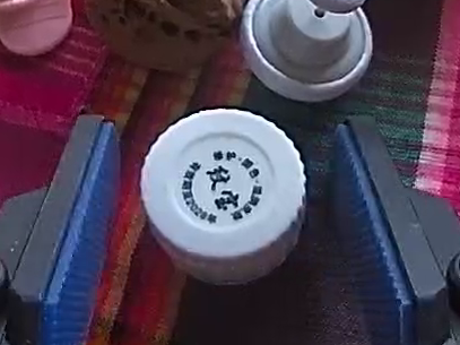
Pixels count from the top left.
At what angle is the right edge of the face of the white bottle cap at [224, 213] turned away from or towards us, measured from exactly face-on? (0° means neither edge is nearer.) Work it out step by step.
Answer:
Normal (right, down, forward): x=-0.05, y=-0.34, z=-0.94
Result: 4 deg towards us
